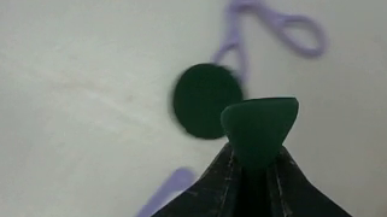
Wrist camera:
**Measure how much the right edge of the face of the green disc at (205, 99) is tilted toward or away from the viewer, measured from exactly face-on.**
4° away

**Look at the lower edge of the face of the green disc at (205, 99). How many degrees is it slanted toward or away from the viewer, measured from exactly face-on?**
3° toward

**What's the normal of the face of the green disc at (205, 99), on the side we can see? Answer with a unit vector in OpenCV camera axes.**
[0.04, -0.04, -1.00]

